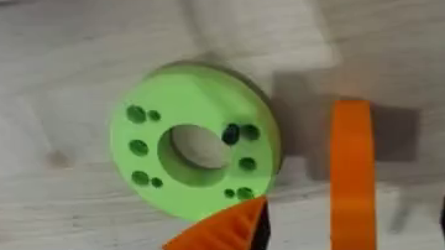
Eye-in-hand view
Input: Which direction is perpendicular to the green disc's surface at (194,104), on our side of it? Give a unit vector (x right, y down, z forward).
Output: (-0.24, 0.40, -0.89)
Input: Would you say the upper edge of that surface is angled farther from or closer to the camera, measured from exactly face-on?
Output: closer
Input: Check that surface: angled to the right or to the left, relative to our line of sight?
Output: left
